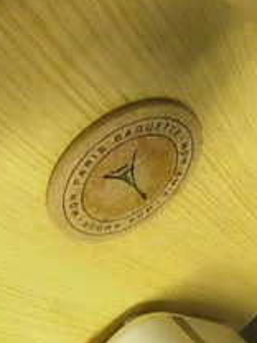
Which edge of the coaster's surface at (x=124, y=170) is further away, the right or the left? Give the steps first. Normal (right, down, forward): [0.55, 0.55, -0.62]
Result: Right
